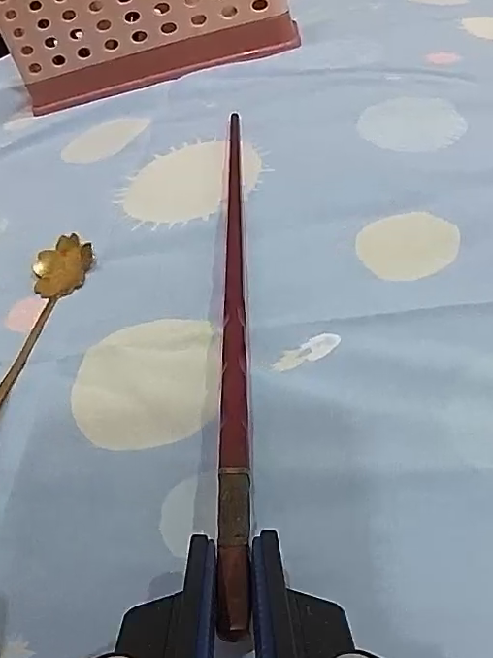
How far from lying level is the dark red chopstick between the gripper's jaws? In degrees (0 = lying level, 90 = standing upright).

2 degrees

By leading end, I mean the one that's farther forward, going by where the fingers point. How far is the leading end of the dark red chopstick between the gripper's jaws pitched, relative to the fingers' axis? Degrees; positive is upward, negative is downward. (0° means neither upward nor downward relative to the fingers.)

35

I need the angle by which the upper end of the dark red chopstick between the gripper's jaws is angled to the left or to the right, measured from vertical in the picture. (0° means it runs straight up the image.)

0 degrees

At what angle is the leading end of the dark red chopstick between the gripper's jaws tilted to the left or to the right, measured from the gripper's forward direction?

0 degrees

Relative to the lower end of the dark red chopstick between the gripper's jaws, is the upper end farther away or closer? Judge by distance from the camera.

farther away

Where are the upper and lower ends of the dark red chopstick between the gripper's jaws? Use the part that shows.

[234, 113] and [234, 641]

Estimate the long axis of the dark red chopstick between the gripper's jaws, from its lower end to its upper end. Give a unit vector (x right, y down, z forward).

[-0.01, -0.68, 0.73]

